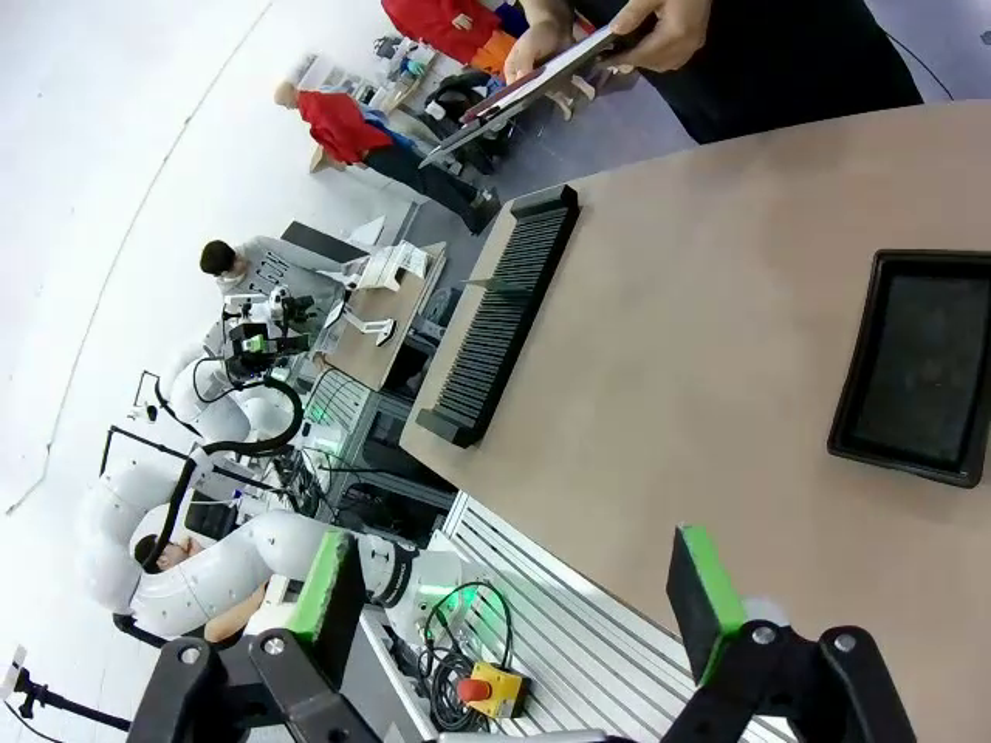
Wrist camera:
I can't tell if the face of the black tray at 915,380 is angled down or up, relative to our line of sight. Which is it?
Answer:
Up.
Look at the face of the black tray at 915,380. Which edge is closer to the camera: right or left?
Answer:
Right.
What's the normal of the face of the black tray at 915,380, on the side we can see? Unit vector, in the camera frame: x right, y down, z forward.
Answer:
[-0.79, -0.39, -0.47]
